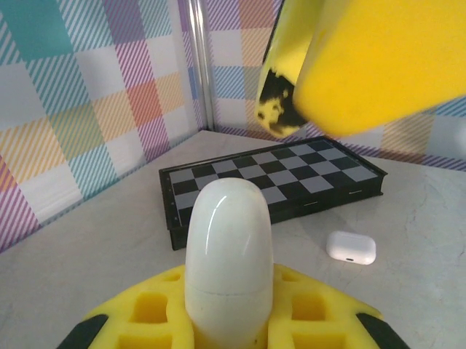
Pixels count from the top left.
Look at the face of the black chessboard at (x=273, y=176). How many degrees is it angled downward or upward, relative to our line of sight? 59° up
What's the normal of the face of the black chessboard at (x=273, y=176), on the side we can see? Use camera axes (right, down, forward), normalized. [-0.08, -0.86, -0.51]
